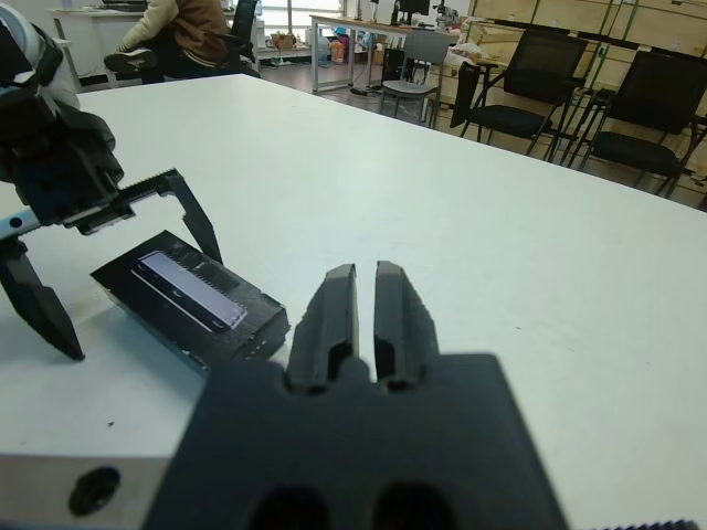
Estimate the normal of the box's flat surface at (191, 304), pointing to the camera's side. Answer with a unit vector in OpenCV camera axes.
x=-0.03, y=-0.60, z=-0.80

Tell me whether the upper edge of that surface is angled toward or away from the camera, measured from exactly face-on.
Away

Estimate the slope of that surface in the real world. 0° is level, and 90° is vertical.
17 degrees

